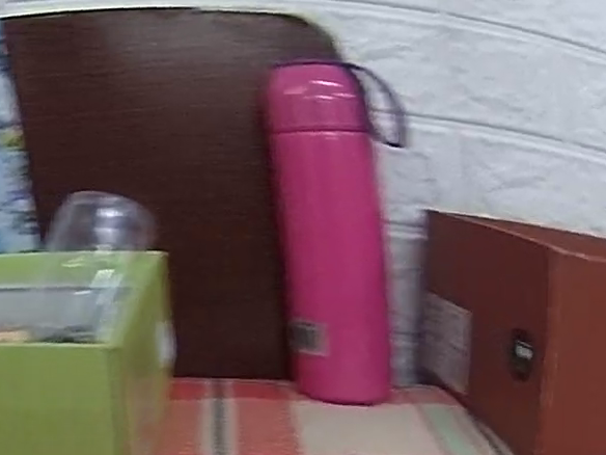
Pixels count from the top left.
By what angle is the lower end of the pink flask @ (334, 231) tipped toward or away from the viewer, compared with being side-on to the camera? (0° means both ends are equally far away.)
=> away by 2°
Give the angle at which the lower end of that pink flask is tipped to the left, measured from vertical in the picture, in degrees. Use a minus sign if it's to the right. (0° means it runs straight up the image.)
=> -4
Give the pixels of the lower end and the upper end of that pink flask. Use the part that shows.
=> (339, 403) and (313, 62)
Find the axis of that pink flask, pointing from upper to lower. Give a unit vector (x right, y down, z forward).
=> x=0.03, y=1.00, z=0.04
